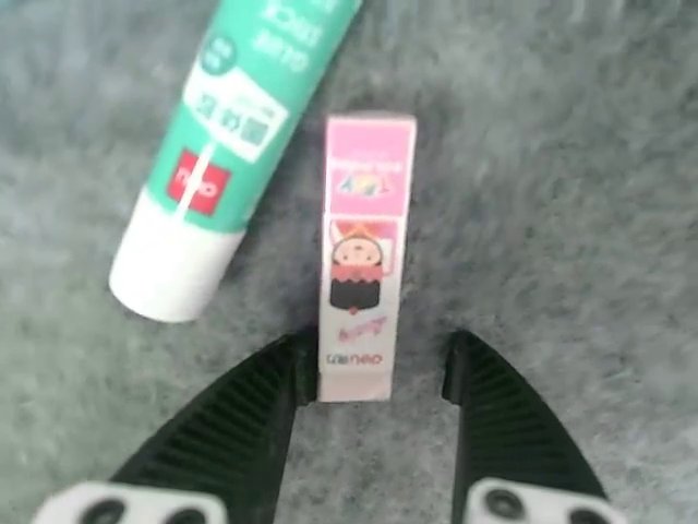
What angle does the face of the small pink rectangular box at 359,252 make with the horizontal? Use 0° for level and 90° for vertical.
3 degrees
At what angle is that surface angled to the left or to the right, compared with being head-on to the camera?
6 degrees to the right
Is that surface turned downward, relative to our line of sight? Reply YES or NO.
YES
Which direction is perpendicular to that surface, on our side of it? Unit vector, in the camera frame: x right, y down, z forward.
[0.07, 0.41, -0.91]
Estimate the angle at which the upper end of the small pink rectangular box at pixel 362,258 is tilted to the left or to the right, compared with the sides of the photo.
3 degrees to the right
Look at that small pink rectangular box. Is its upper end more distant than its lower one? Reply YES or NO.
NO
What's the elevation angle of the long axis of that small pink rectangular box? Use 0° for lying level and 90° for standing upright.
2 degrees
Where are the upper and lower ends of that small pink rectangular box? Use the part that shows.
371,112 and 354,403
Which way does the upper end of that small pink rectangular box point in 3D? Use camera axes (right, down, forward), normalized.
[0.04, -0.91, -0.41]
